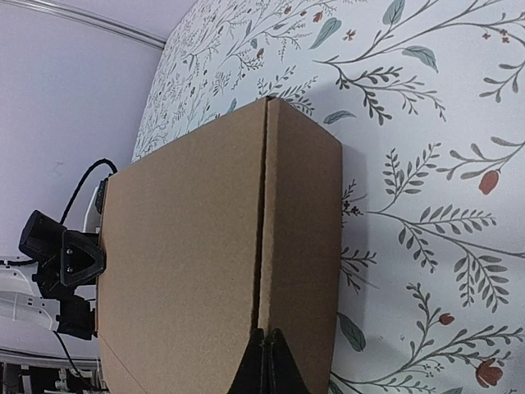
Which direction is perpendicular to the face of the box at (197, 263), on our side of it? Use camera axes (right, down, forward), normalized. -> x=-0.68, y=-0.15, z=-0.72
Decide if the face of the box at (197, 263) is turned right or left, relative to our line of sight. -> Left.
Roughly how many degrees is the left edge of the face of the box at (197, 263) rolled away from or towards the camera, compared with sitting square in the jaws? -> Away by 42 deg.
